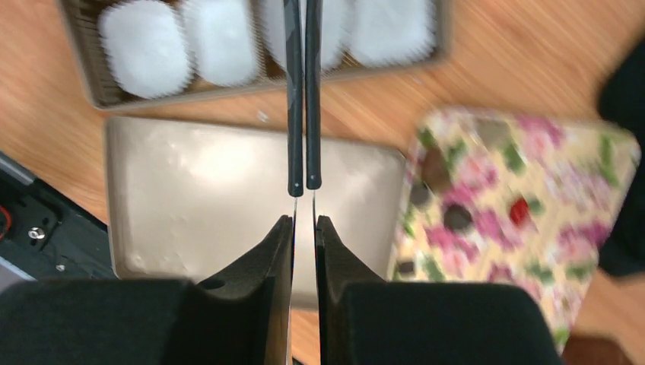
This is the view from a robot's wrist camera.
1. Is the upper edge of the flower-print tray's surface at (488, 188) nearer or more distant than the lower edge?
nearer
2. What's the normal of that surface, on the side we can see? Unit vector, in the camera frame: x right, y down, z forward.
[-0.05, 0.27, -0.96]
